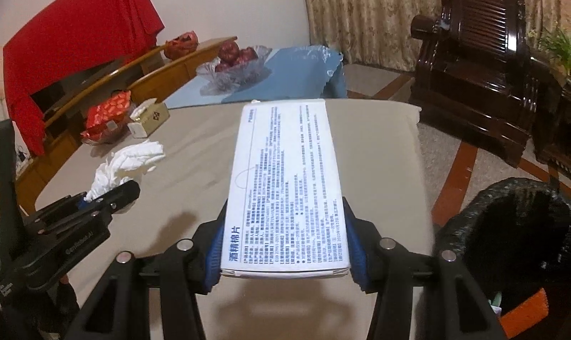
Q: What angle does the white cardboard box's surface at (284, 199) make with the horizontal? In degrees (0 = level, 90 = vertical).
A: 15°
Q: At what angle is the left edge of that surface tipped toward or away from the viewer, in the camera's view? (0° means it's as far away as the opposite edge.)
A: away by 4°
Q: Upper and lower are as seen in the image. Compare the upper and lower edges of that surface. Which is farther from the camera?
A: upper
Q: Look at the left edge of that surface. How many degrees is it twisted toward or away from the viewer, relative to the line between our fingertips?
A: away by 4°
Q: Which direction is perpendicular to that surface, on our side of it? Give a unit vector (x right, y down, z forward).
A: (-0.06, -0.54, -0.84)
